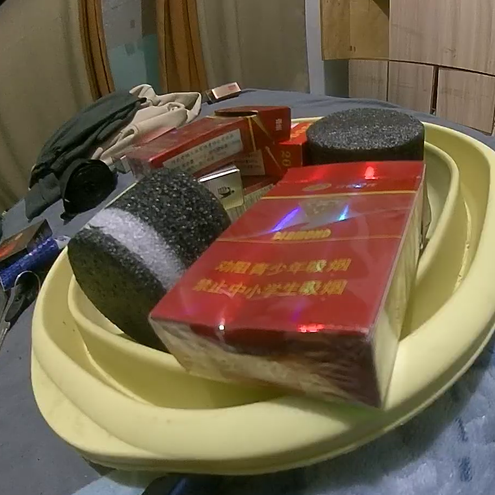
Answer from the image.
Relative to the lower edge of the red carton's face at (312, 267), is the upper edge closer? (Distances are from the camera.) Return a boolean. false
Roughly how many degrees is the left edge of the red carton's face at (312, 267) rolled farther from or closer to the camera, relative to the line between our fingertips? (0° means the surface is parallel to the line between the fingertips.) farther from the camera by 6 degrees
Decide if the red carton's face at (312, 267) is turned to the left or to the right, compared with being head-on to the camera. to the left
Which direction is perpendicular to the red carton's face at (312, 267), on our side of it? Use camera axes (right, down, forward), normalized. (-0.31, -0.83, -0.47)
